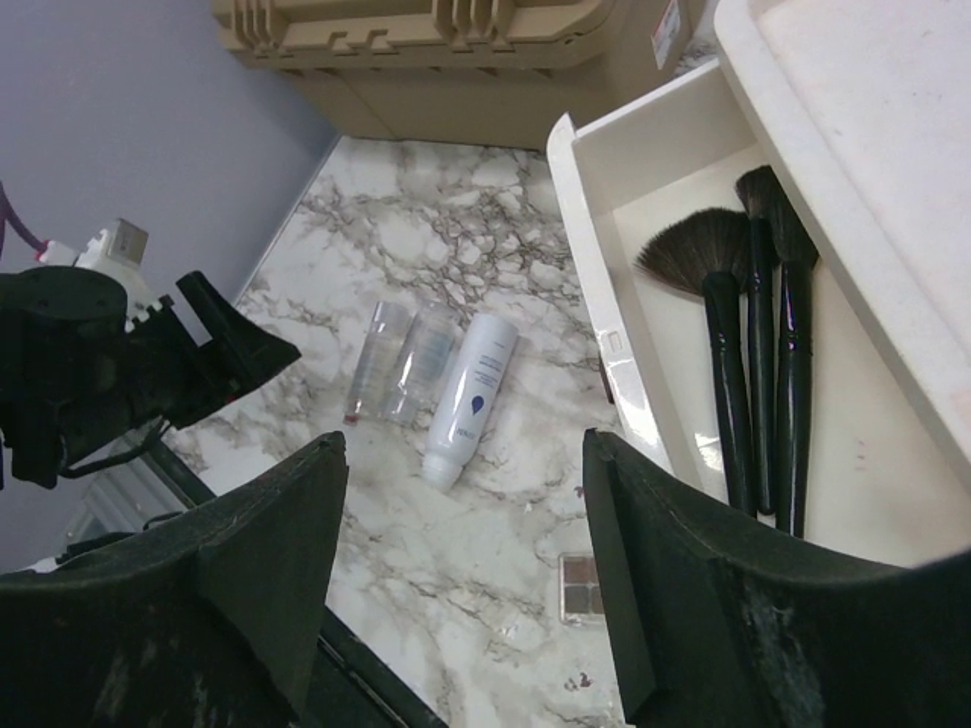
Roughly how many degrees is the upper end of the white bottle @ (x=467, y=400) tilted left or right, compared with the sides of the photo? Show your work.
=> Ends: upper (x=498, y=316); lower (x=435, y=487)
Result: 20° right
